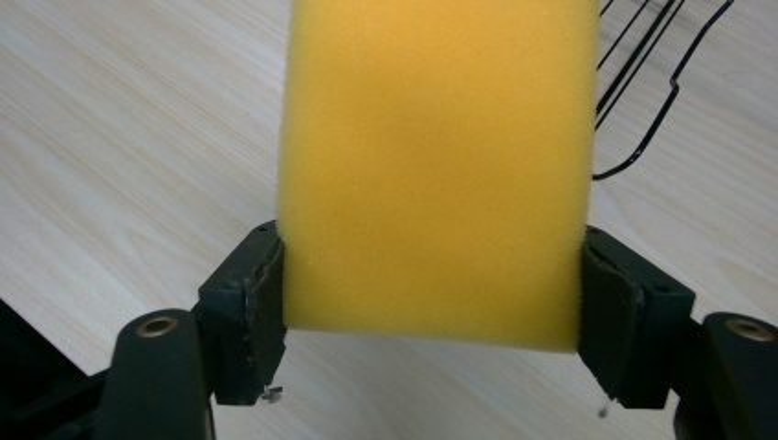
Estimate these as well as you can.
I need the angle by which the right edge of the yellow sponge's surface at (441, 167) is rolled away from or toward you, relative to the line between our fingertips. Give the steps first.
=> Normal (right, down, forward): [-0.06, 0.05, -1.00]
Line between the fingertips: [1.00, 0.01, 0.01]
Result: toward by 4°
